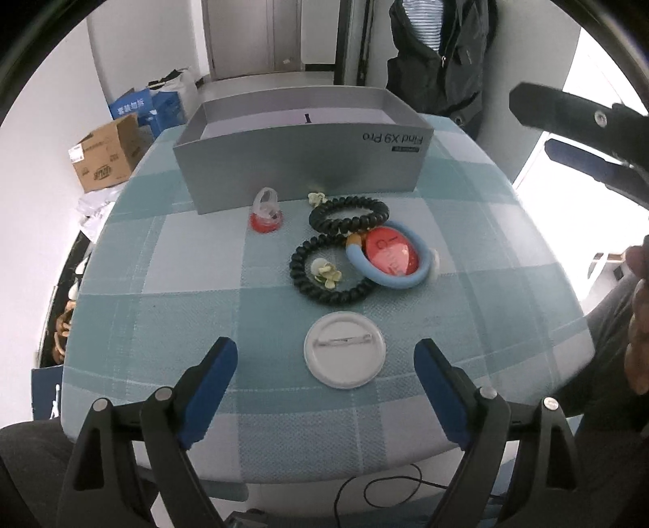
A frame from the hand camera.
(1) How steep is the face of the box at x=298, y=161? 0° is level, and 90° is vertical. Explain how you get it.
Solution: Normal (right, down, forward): (0.17, 0.80, -0.57)
Up: (0.04, -0.55, -0.83)
Result: 88°.
